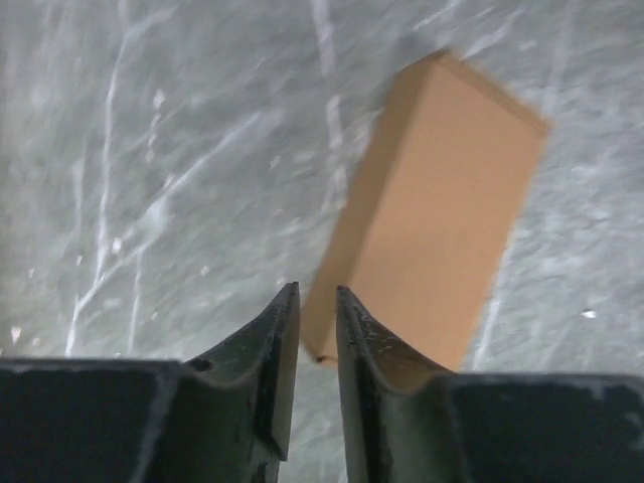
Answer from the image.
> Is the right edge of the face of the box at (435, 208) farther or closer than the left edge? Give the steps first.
Normal (right, down, forward): x=0.33, y=0.14, z=-0.93
Result: farther
